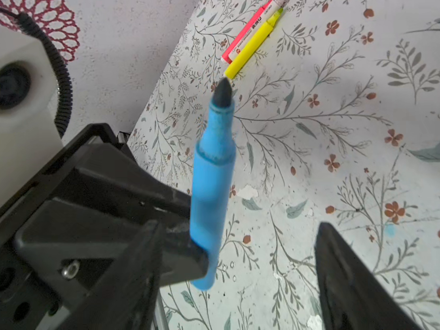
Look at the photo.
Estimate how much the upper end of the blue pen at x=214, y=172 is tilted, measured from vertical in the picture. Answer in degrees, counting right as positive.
5
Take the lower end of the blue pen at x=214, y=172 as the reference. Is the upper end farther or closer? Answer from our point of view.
Closer.
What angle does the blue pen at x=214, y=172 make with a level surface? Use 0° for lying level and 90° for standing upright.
31 degrees.
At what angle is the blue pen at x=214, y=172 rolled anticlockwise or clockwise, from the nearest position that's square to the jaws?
Clockwise by 7 degrees.
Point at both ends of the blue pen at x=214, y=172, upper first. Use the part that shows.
x=222, y=77 and x=203, y=290
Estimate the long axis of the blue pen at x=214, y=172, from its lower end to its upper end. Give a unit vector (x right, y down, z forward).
[0.07, -0.68, -0.73]
